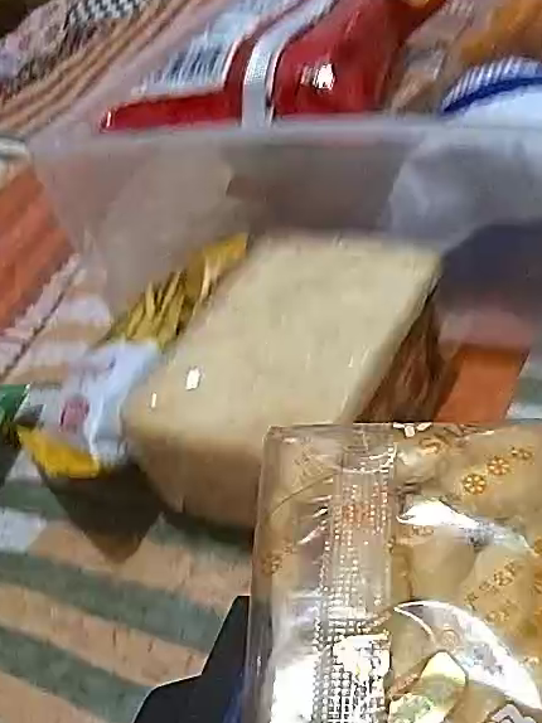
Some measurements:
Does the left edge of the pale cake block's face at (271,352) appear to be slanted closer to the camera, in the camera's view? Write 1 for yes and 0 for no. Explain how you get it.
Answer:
Normal (right, down, forward): x=-0.30, y=-0.70, z=-0.64
Result: 0
